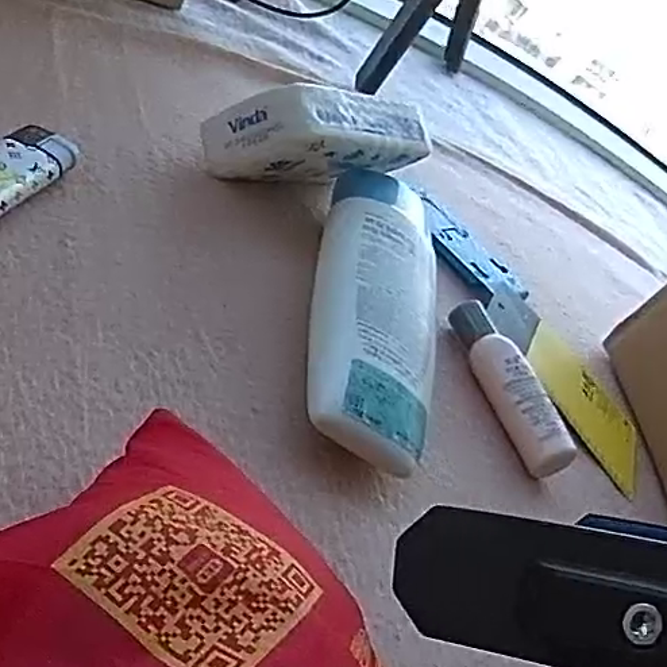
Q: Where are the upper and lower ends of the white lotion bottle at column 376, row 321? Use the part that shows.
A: column 378, row 171 and column 369, row 473
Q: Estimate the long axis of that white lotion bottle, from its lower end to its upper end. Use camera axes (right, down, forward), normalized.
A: [0.07, -0.68, 0.73]
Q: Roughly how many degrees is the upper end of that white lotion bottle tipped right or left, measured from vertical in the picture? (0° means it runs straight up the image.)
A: right by 2°
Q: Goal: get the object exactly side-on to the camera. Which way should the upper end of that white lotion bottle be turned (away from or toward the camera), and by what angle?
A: turn it toward the camera by 50°
